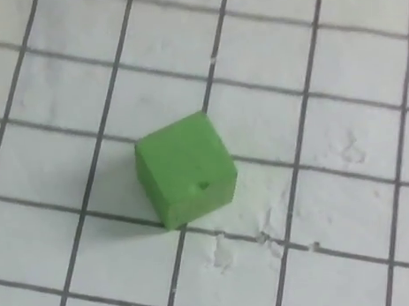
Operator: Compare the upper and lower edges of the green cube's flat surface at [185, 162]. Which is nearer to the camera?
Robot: Lower.
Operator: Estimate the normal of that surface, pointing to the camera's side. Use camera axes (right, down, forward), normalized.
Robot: [0.06, -0.38, -0.92]
